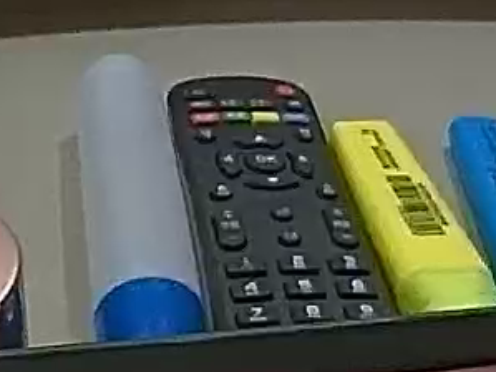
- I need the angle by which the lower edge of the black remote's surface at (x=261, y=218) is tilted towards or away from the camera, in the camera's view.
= 54° towards the camera
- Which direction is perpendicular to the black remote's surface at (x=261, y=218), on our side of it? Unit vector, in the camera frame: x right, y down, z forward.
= [0.06, -0.82, -0.57]
